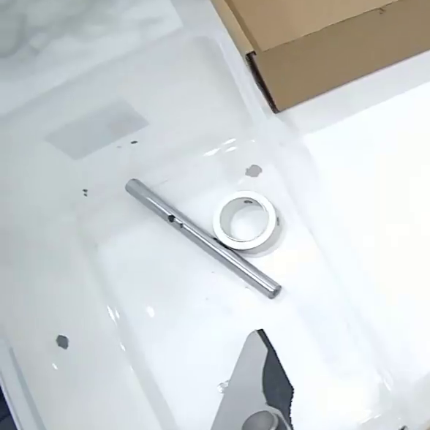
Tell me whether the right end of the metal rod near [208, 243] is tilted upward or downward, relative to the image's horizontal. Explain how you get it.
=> Ends: right [277, 294]; left [127, 182]
Result: Down.
